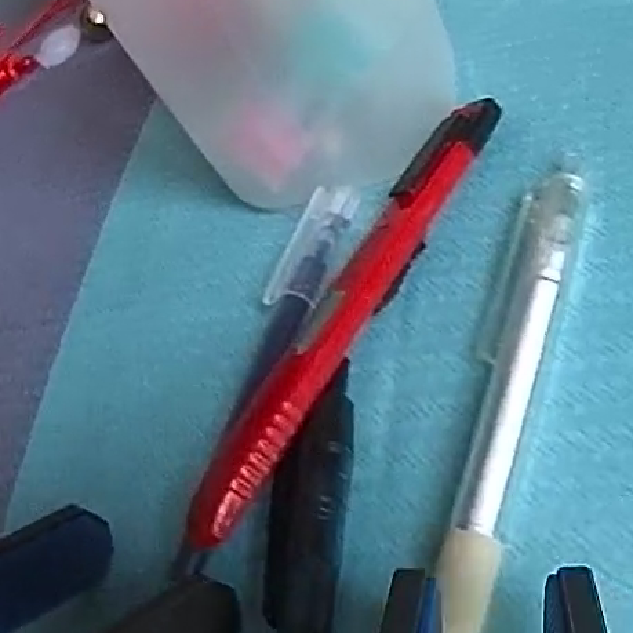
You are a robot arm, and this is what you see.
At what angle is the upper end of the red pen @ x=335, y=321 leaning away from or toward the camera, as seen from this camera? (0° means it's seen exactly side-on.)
22 degrees away
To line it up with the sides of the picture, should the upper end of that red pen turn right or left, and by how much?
turn it 33 degrees left
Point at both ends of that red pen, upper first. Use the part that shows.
x=489, y=97 and x=192, y=551
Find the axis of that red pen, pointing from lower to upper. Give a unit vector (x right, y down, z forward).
[0.52, -0.78, 0.33]
